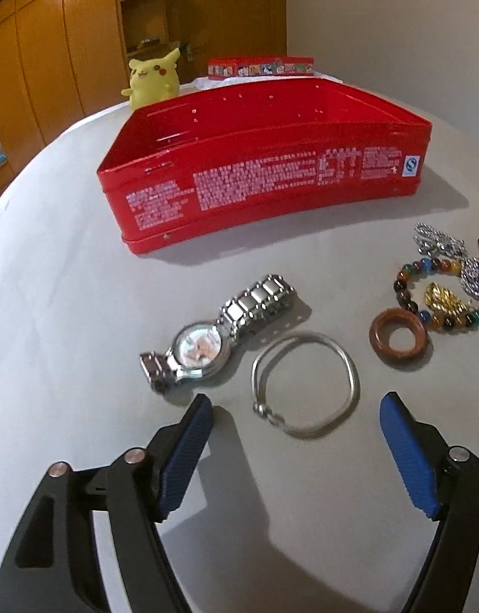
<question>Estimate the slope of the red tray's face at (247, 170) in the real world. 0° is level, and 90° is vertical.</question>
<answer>89°</answer>
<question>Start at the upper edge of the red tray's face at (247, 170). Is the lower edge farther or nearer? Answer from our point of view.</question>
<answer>Farther</answer>
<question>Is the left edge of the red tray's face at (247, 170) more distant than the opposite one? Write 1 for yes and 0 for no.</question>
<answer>0</answer>
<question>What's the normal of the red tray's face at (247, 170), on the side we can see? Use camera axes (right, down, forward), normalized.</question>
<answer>(0.23, 0.73, -0.64)</answer>
